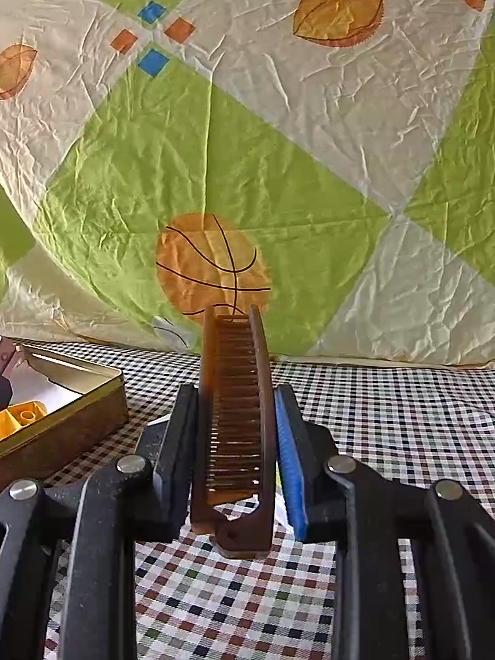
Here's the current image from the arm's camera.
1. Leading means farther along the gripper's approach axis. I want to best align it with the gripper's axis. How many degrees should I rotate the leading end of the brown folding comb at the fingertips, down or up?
turn it down by 27°
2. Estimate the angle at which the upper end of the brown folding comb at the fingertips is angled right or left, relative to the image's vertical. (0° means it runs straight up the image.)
right by 2°
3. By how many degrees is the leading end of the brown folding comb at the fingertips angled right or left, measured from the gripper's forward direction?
right by 3°
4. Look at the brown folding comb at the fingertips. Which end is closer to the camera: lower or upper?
lower
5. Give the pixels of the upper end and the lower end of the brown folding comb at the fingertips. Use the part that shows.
column 240, row 305 and column 230, row 557
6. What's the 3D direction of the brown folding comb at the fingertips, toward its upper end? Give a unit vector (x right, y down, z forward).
(0.01, -0.72, 0.70)
